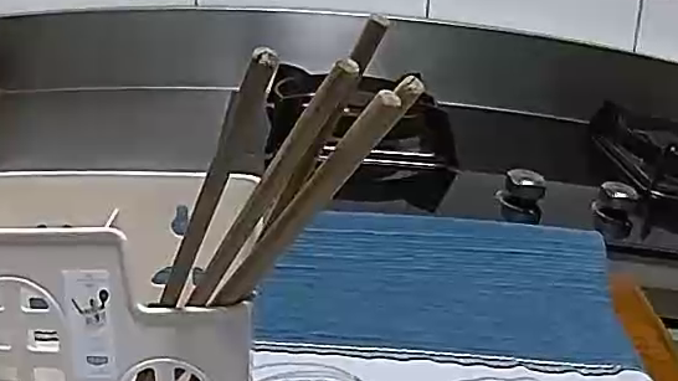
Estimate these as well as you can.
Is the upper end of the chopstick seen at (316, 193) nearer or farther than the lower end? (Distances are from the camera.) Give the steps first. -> Ends: upper (418, 80); lower (215, 308)
Axis, lower to upper (right, down, forward): (0.53, -0.58, -0.61)
Result: Nearer
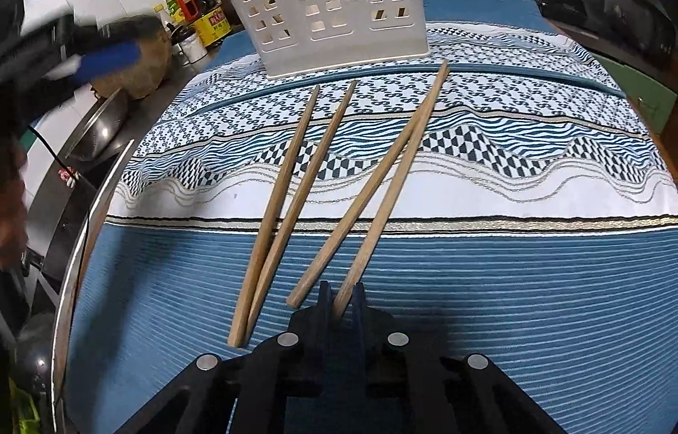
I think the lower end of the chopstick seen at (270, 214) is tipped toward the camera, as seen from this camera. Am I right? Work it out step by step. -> Ends: lower (234, 346); upper (320, 85)
Axis, upper to lower (right, down, forward): (-0.16, 0.85, -0.50)
Result: Yes
